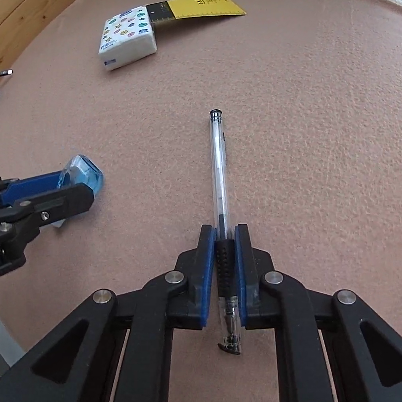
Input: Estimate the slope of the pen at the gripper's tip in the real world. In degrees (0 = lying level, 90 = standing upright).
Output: 1°
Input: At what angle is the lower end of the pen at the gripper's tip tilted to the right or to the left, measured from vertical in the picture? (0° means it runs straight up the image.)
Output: 4° to the right
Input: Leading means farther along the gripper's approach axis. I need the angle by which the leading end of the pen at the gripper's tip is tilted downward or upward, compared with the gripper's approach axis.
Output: 52° upward
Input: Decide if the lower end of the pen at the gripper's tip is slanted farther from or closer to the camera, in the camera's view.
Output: closer to the camera
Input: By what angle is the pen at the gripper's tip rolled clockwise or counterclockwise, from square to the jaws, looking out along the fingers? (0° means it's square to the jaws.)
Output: 5° counterclockwise
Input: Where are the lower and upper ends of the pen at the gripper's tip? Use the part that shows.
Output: (231, 355) and (215, 109)
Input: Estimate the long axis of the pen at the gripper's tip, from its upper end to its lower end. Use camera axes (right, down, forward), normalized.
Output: x=0.03, y=0.96, z=-0.27
